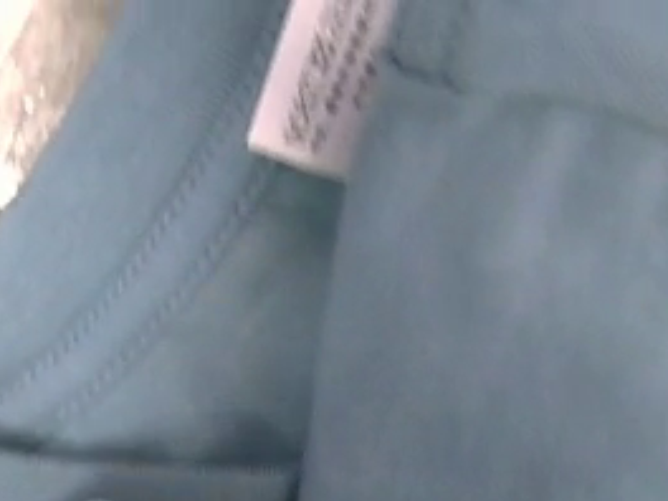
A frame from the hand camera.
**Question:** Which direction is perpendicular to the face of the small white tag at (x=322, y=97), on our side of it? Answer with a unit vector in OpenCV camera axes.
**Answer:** (0.15, 0.26, -0.95)

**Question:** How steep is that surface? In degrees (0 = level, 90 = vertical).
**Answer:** 3 degrees

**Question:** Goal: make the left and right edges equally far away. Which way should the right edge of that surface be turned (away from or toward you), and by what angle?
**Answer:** turn it toward me by 8 degrees

